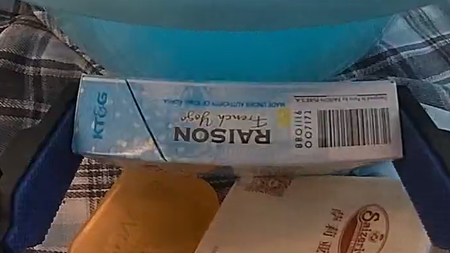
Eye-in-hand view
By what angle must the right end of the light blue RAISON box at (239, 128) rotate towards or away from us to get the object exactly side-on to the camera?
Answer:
turn it 2° towards us
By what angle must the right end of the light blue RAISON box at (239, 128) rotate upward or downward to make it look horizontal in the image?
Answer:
turn it 2° upward
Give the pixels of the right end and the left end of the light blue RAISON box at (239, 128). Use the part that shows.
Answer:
(403, 125) and (74, 113)
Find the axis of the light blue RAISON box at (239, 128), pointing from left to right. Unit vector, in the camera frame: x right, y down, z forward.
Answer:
[1.00, 0.04, -0.01]
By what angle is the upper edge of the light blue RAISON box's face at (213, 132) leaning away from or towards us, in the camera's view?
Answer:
2° away from us
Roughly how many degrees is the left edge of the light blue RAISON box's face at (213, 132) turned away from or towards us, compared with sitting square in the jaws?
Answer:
1° away from us
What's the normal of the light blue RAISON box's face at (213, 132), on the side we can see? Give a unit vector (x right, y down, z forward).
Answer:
[-0.02, -0.06, -1.00]
